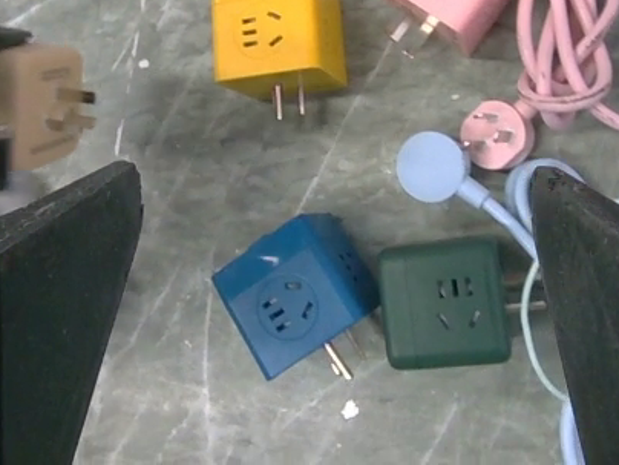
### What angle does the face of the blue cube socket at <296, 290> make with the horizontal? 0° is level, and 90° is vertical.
1°

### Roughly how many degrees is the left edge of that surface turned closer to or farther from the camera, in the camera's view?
Farther from the camera by 19°

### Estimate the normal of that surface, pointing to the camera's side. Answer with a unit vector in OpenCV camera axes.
x=-0.30, y=0.04, z=-0.95

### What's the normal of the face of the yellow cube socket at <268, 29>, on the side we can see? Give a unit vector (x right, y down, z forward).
x=-0.32, y=0.04, z=-0.94

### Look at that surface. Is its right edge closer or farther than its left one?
Closer

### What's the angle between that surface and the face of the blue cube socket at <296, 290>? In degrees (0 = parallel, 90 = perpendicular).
1°

